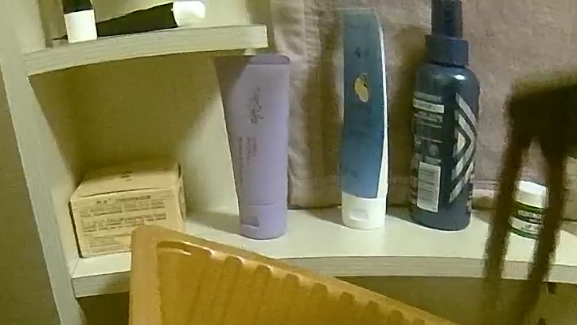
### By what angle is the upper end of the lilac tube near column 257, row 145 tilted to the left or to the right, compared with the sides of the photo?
4° left

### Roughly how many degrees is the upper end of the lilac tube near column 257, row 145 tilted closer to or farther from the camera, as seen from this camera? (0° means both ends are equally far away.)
8° closer

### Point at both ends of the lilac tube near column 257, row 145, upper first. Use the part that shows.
column 251, row 52 and column 262, row 240

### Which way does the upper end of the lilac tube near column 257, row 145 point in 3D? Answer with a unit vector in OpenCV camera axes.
x=-0.02, y=-0.99, z=-0.16

